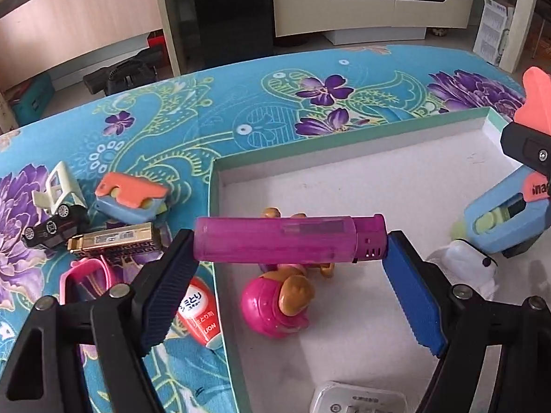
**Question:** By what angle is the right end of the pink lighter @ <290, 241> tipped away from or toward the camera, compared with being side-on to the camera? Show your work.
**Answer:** Ends: right <386, 235>; left <193, 241>
Axis, left to right (right, down, forward): x=1.00, y=-0.02, z=0.02
Result: 5° away from the camera.

